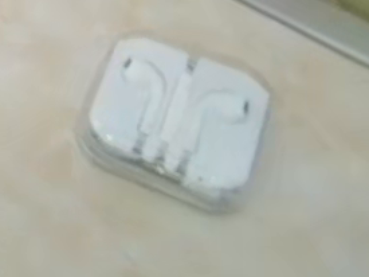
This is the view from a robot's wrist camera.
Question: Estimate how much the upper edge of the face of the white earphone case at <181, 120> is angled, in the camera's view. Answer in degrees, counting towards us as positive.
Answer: -36

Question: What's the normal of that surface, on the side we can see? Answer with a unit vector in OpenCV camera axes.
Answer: (0.20, -0.56, -0.81)

